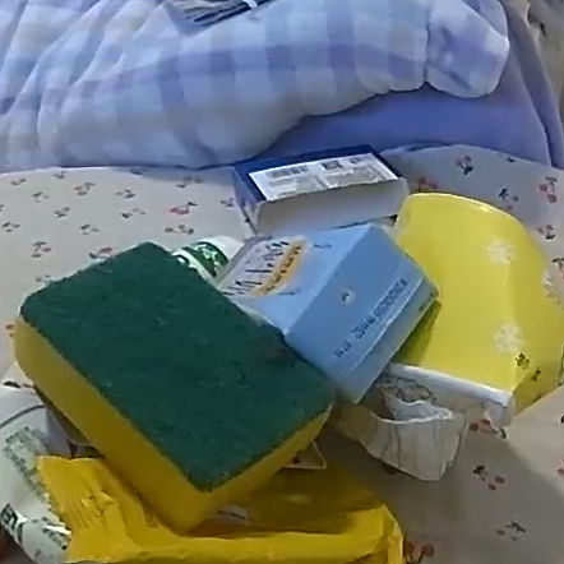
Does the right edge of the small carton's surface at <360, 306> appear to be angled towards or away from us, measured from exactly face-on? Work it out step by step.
Normal (right, down, forward): (0.26, -0.08, -0.96)
Result: away from us
